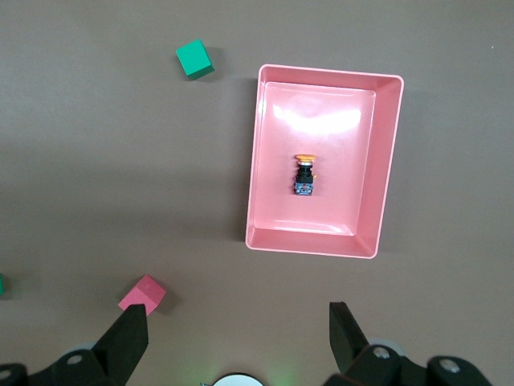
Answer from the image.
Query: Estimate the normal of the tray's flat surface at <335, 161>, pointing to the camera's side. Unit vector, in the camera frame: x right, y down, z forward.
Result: (-0.04, 0.18, -0.98)
